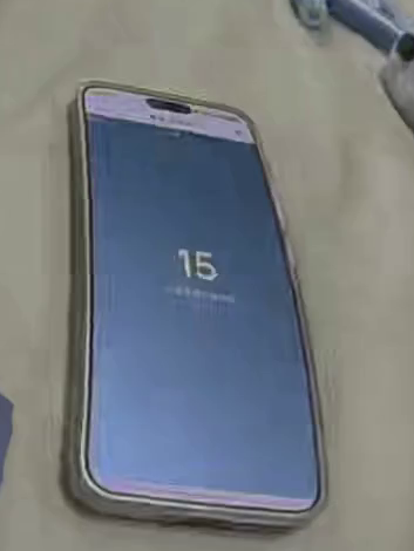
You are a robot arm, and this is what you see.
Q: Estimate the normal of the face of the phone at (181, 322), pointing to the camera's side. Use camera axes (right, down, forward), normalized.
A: [0.41, -0.58, -0.70]
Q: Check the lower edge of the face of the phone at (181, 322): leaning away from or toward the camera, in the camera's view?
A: Toward.
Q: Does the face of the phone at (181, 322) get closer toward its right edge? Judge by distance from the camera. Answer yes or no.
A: No.
